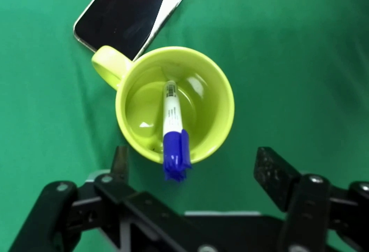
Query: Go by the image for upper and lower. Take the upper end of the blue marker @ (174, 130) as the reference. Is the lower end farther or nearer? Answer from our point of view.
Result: Nearer.
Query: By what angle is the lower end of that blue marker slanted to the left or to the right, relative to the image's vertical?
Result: To the right by 5°.
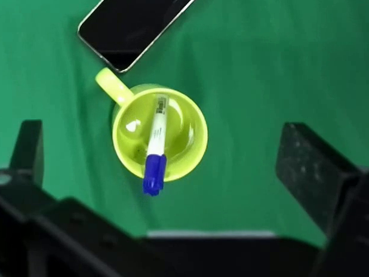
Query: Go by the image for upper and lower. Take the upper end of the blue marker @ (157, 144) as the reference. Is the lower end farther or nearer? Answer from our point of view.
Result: Nearer.
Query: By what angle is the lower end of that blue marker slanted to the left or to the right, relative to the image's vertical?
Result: To the left by 6°.
